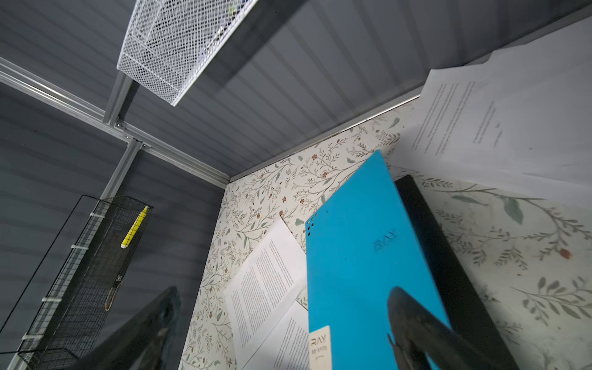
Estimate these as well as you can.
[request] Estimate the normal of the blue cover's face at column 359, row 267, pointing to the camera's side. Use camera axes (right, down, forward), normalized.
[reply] [-0.85, -0.40, -0.34]
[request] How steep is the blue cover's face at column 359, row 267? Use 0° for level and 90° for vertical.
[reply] 20 deg.
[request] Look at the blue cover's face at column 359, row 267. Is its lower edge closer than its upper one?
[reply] Yes.
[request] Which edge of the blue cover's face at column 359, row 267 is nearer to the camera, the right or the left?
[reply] Right.
